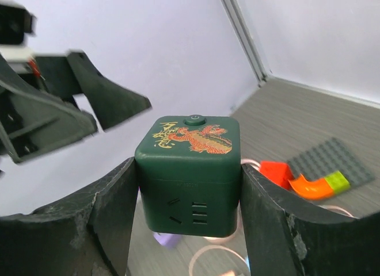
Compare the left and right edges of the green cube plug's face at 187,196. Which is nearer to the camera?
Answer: Right
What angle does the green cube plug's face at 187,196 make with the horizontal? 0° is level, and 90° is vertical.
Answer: 71 deg
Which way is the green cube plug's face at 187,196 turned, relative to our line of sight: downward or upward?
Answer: Down
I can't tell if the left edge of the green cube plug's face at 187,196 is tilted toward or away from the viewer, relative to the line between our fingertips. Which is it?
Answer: Away
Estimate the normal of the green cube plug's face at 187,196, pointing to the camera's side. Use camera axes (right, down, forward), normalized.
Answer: x=-0.17, y=0.44, z=-0.88
